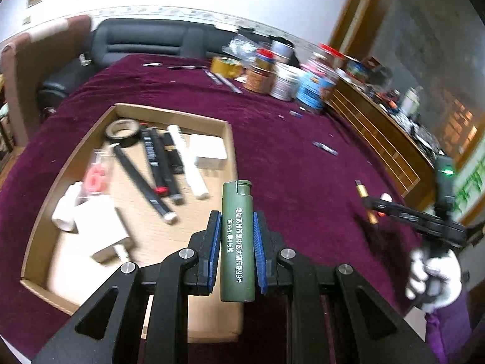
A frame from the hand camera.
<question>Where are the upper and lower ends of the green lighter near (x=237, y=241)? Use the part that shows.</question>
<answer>(x=235, y=180) and (x=238, y=302)</answer>
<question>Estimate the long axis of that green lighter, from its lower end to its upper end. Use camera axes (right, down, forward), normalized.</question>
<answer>(-0.03, -0.86, 0.51)</answer>
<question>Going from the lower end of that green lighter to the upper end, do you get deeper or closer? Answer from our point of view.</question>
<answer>deeper</answer>
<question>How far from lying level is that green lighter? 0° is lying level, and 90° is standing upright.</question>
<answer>10 degrees</answer>
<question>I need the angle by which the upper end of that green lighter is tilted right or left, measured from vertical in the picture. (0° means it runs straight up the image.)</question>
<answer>1 degree left</answer>
